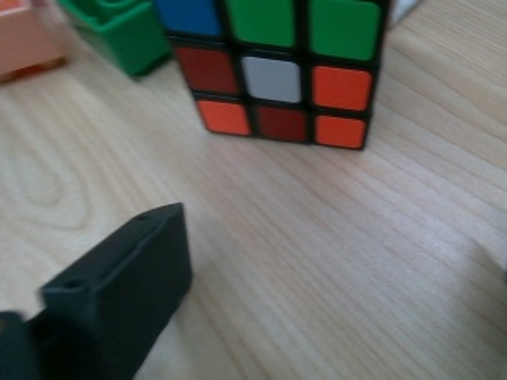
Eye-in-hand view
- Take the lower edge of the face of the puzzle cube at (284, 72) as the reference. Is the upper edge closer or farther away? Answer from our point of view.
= Closer
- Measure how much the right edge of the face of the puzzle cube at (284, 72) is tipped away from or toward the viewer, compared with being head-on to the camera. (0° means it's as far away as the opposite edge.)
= 14° toward
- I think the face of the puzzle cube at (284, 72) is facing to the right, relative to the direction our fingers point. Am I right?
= No
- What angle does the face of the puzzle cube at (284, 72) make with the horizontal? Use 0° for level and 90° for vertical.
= 88°
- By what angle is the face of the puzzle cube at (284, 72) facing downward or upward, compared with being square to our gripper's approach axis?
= 42° down
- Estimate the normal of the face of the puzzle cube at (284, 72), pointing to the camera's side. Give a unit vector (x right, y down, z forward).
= (-0.22, 0.86, -0.47)
